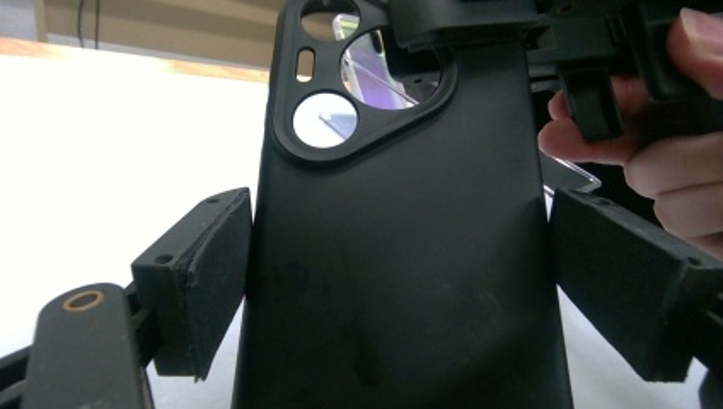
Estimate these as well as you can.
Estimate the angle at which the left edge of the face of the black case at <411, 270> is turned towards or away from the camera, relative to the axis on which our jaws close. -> 0°
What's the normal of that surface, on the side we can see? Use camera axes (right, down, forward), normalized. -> x=0.00, y=-0.28, z=-0.96
